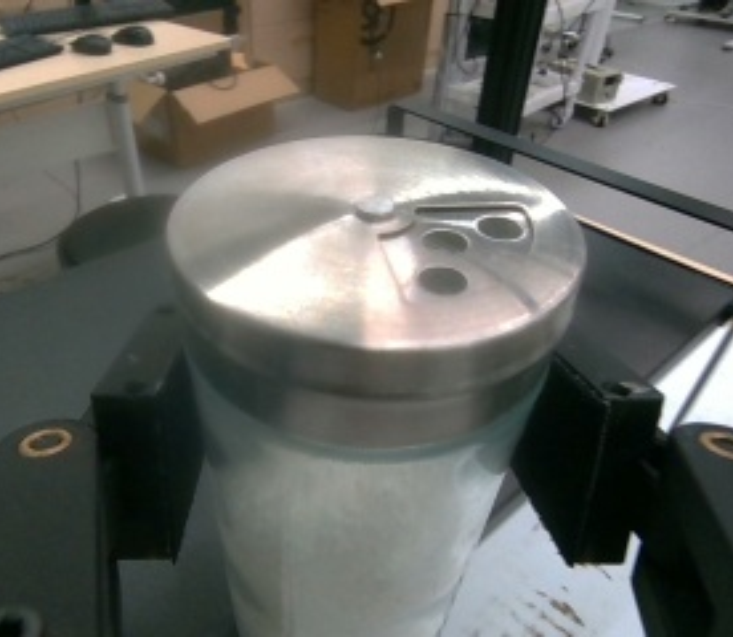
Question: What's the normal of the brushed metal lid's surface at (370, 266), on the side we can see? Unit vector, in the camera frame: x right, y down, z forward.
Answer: (0.08, -0.74, -0.67)

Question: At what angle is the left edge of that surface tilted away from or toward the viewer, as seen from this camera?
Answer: 8° toward the viewer

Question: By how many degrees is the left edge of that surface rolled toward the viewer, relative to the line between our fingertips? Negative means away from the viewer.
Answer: 0

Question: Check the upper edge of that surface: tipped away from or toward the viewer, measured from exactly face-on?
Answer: away from the viewer

